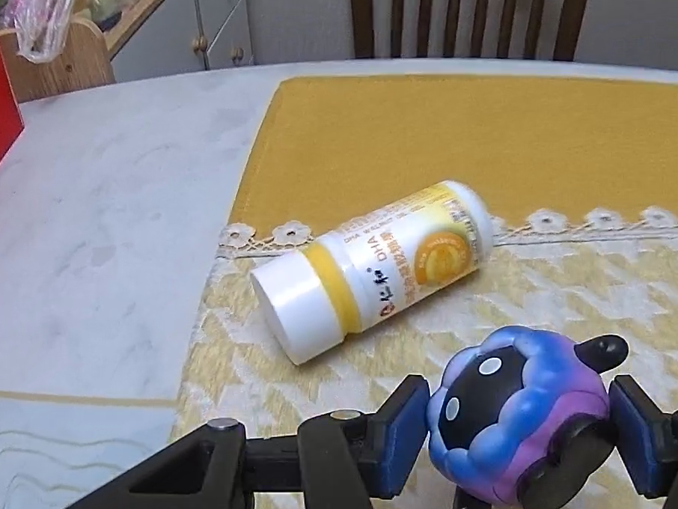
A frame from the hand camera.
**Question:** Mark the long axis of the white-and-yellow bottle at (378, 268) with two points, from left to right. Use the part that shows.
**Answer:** (270, 326) and (487, 211)

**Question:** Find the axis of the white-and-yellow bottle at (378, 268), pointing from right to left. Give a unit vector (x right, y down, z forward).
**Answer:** (-0.86, 0.43, -0.26)

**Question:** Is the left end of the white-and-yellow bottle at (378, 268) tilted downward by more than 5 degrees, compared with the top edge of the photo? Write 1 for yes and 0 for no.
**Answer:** 1

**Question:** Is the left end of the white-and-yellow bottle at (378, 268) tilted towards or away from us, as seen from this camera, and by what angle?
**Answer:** 19 degrees towards.

